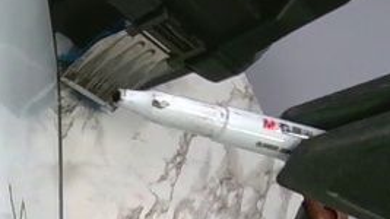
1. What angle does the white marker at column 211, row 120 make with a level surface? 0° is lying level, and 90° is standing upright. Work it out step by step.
Ends: right column 314, row 149; left column 115, row 94
Axis, left to right (right, down, forward): x=0.91, y=0.29, z=0.31
Up: x=0.83, y=-0.29, z=-0.48
Result: 31°
